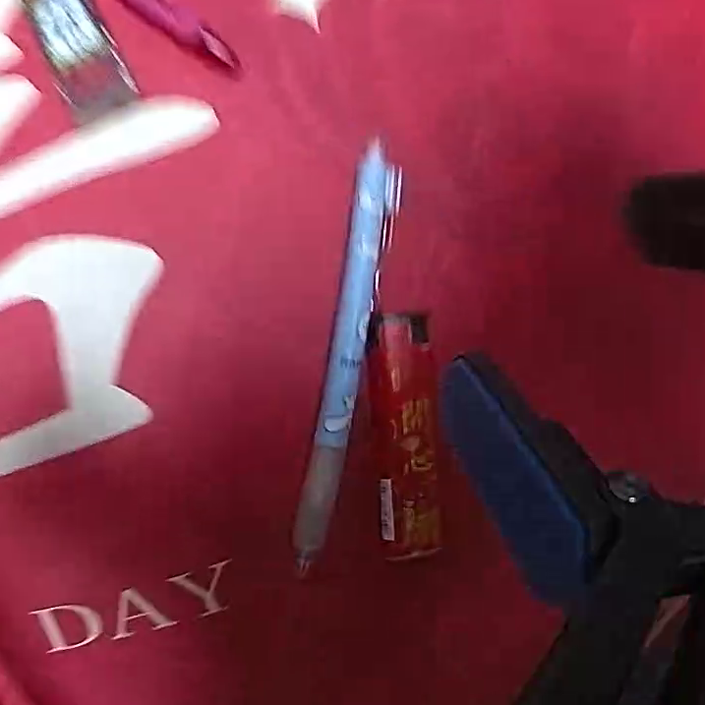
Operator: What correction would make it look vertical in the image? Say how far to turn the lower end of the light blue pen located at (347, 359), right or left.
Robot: Turn it right by 11°
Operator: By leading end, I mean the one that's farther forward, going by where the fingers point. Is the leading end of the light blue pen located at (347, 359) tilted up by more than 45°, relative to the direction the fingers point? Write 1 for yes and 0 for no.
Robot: 1
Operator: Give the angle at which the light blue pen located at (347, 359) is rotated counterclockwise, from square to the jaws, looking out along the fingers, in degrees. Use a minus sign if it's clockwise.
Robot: -13
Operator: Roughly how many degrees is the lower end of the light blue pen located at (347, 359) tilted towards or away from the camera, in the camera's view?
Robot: 0°
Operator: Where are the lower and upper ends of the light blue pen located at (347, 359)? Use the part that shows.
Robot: (297, 570) and (379, 143)
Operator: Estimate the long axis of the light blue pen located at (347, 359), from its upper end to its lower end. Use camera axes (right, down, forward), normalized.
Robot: (-0.17, 0.99, -0.01)
